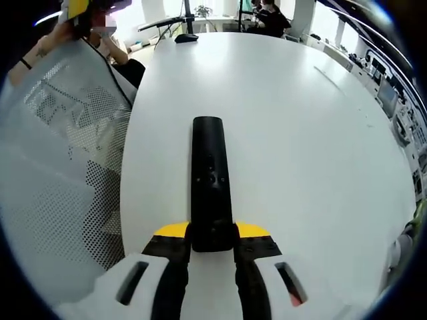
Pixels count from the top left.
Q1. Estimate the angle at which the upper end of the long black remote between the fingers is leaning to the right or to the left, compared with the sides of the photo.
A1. 2° left

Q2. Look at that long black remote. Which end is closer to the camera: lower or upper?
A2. lower

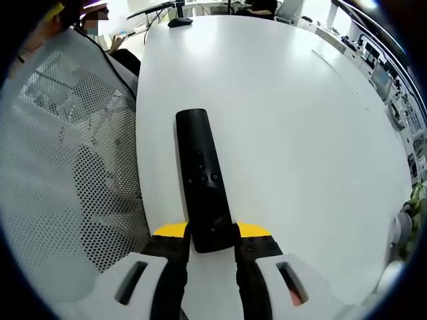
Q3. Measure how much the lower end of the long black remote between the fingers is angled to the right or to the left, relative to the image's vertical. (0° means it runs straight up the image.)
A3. 8° right

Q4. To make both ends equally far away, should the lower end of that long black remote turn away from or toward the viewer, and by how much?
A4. turn it 17° away from the viewer

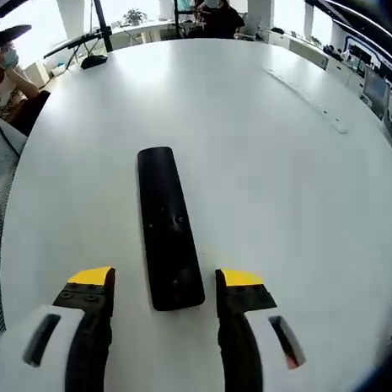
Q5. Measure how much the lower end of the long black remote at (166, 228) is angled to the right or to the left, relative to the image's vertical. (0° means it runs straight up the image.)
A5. 9° right

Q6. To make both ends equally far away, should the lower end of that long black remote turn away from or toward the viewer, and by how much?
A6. turn it 24° away from the viewer

